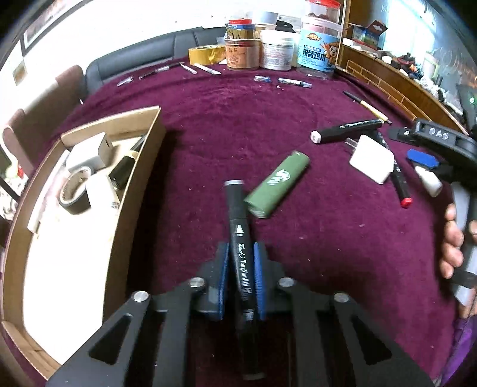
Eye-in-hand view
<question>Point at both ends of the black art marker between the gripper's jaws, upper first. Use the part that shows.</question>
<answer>(x=236, y=179) and (x=252, y=380)</answer>
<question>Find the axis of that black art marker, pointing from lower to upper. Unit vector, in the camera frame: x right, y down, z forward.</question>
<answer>[-0.06, -0.80, 0.60]</answer>
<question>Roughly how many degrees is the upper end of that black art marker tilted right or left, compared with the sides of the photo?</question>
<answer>4 deg left</answer>
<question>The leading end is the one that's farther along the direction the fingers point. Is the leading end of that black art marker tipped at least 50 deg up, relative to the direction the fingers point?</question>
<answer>No</answer>
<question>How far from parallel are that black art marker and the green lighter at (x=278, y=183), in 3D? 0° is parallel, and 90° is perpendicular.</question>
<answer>45 deg</answer>
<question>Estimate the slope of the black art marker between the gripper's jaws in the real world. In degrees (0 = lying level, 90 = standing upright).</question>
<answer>2 deg</answer>
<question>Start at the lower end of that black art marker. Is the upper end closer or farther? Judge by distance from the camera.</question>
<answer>Farther</answer>
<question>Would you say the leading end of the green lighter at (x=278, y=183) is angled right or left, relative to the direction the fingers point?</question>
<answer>Right</answer>
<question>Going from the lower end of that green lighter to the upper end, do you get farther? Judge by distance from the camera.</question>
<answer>Yes</answer>
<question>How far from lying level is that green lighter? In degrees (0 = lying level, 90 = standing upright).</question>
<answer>1 deg</answer>
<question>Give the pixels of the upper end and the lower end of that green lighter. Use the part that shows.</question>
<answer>(x=305, y=154) and (x=250, y=212)</answer>
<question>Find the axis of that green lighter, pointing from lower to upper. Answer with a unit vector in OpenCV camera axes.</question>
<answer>[0.67, -0.62, 0.42]</answer>
